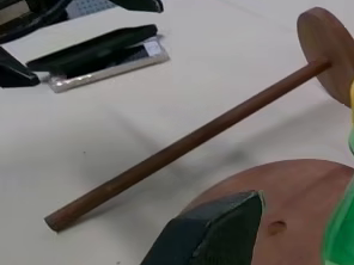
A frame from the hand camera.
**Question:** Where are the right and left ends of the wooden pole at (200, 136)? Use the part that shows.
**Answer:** (329, 59) and (49, 226)

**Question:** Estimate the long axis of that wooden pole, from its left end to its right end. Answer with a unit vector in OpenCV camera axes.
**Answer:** (0.84, -0.54, 0.03)

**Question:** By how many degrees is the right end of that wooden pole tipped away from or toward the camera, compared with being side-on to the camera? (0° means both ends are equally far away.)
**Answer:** Away by 4°.

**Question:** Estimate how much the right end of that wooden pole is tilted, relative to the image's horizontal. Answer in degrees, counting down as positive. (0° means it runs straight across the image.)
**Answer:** -31

